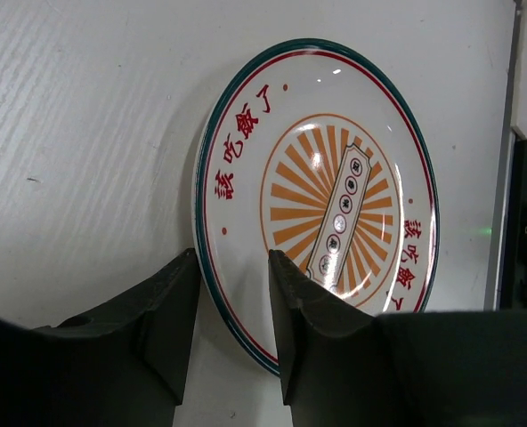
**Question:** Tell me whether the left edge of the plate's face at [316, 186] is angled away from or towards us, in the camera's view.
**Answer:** towards us

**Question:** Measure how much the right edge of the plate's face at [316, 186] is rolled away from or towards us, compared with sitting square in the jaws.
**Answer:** away from us by 31°

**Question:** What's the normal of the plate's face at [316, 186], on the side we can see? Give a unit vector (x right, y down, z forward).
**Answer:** [0.56, -0.03, -0.83]

